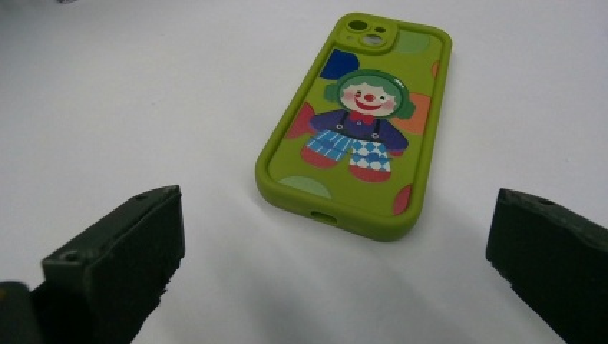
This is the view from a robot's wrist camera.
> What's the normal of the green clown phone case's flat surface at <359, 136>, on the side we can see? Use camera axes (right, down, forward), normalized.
[-0.02, -0.57, -0.82]
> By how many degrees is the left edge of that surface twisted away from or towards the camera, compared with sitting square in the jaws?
away from the camera by 2 degrees
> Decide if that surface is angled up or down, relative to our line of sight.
up
